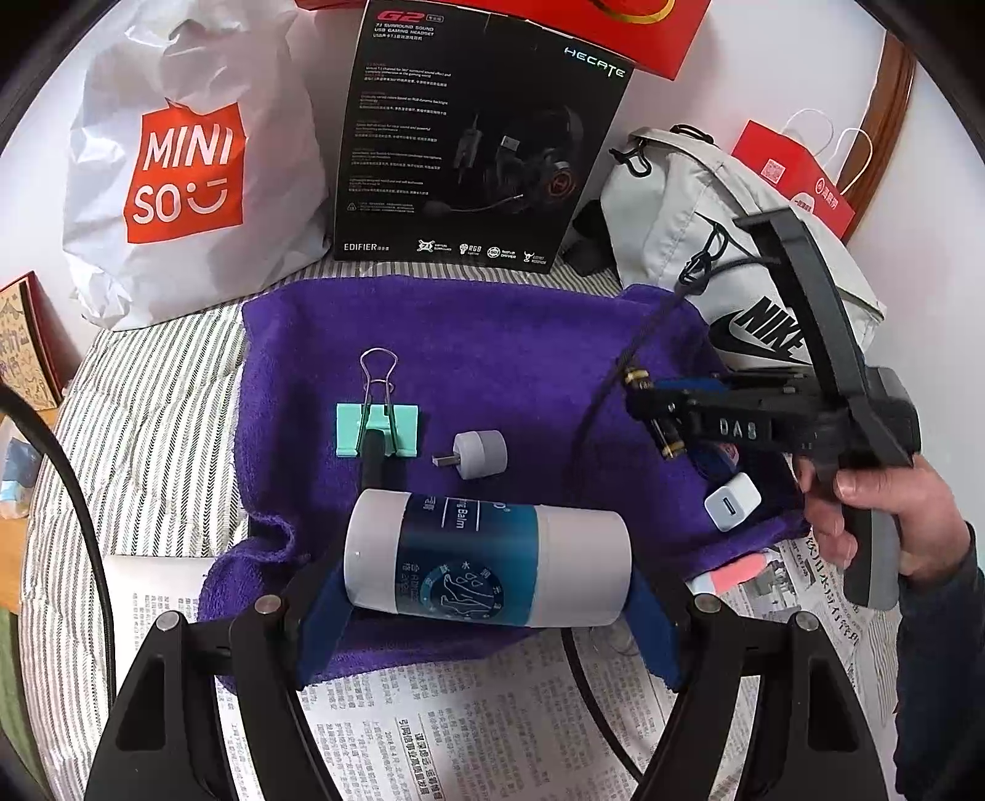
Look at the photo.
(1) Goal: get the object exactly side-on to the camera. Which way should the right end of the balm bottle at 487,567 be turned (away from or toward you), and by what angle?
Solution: turn it 5 deg toward me
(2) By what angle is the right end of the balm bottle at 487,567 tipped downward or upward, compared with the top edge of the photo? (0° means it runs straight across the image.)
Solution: 6 deg down
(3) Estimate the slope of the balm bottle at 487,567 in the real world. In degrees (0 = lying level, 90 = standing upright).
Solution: 7 deg
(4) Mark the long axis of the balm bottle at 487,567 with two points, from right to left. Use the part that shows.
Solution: 631,574 and 344,545
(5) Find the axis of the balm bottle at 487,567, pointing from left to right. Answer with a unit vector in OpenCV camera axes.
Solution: [0.99, 0.13, 0.04]
